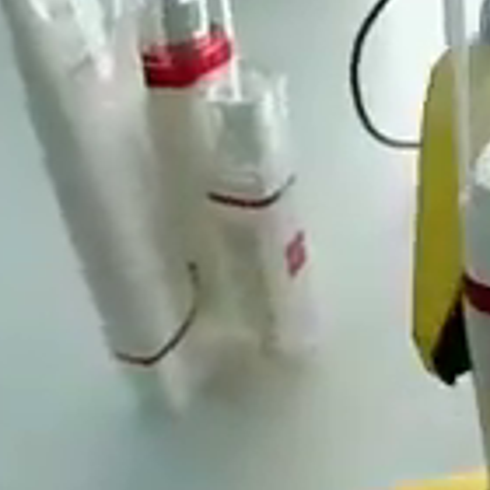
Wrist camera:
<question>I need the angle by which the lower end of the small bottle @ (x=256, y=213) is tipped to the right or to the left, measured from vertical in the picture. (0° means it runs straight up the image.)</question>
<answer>to the right by 8 degrees</answer>
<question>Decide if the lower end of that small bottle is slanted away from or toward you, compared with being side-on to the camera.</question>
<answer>away from me</answer>
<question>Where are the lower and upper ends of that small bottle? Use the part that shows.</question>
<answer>(x=280, y=357) and (x=241, y=68)</answer>
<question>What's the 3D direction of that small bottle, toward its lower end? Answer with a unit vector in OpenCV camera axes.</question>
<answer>[0.13, 0.85, 0.51]</answer>
